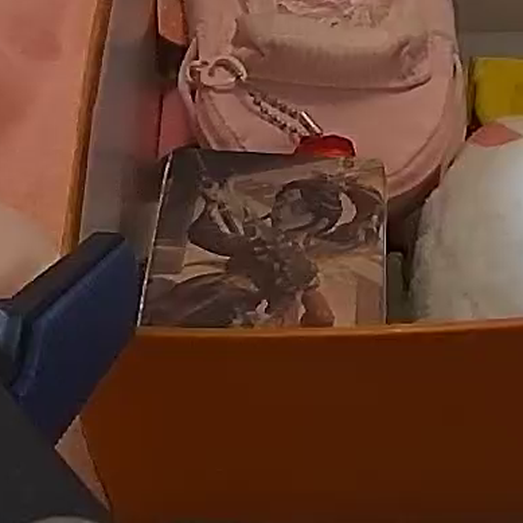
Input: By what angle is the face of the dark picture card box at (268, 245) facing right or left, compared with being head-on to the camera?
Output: 2° left
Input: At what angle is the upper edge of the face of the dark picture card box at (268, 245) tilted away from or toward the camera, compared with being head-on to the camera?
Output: 32° away
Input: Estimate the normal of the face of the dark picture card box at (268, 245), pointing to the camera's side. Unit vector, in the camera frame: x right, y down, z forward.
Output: [-0.04, -0.52, -0.86]
